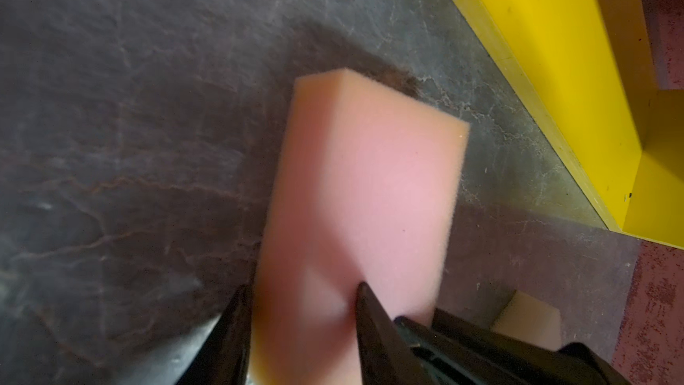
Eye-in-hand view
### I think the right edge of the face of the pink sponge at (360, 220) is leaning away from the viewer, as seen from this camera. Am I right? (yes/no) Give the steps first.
Normal (right, down, forward): x=0.57, y=0.20, z=-0.80
Result: yes

